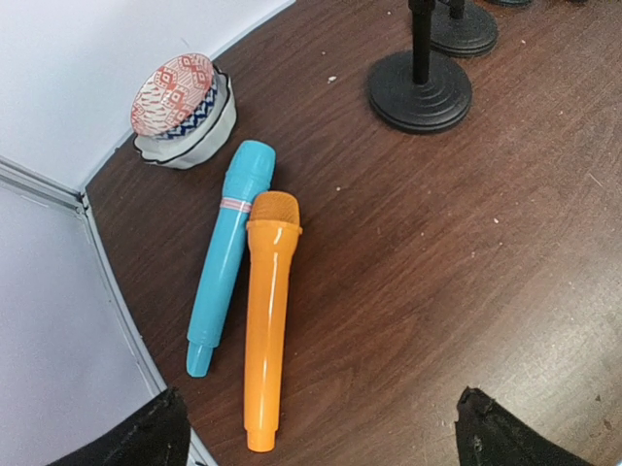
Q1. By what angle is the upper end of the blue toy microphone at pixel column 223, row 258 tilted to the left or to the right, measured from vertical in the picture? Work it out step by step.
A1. Ends: upper column 257, row 141; lower column 197, row 377
Result: Right by 14°

